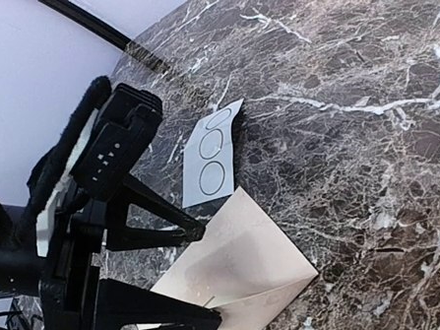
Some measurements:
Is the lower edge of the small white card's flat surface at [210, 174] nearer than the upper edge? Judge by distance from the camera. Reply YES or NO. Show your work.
Normal (right, down, forward): [-0.69, -0.30, -0.66]
Result: YES
